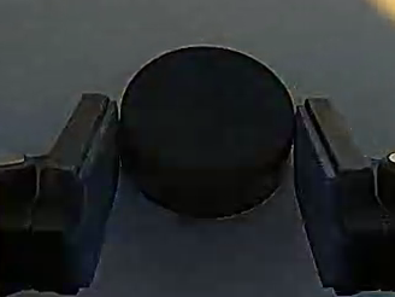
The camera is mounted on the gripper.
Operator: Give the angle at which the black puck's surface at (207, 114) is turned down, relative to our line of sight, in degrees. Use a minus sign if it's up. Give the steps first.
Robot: Normal (right, down, forward): x=0.04, y=-0.42, z=-0.91
Result: -27
